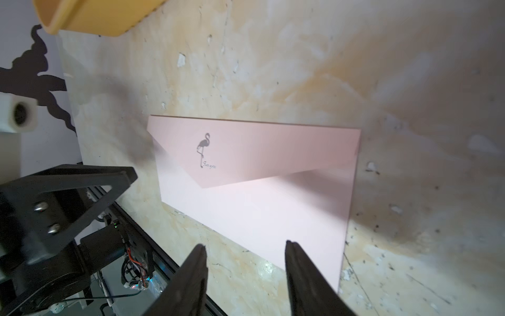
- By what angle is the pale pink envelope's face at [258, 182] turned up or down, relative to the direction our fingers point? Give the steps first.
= Normal (right, down, forward): x=-0.55, y=0.24, z=-0.80
Fingers: x=-0.02, y=-0.47, z=0.88
Result: Up by 11°
